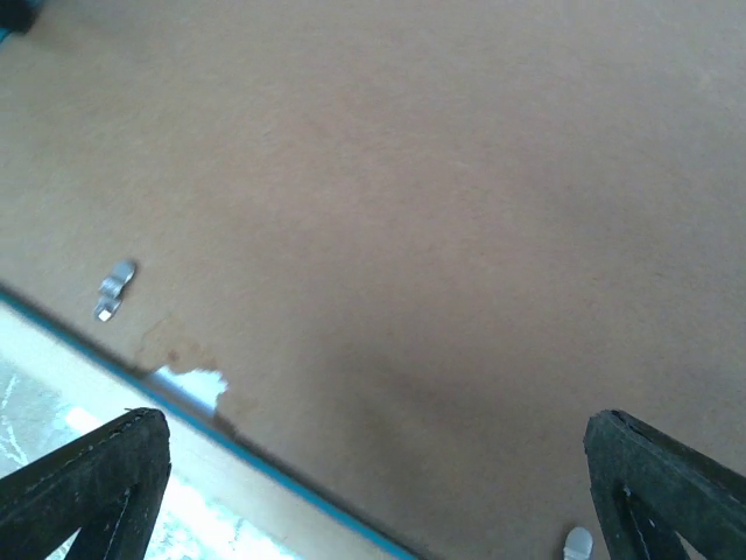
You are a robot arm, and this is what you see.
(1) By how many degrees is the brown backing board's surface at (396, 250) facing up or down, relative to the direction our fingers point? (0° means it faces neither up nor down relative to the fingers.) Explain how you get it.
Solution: Normal (right, down, forward): x=-0.04, y=-0.23, z=-0.97
Fingers: x=0.01, y=-0.44, z=0.90
Result: Up by 40°
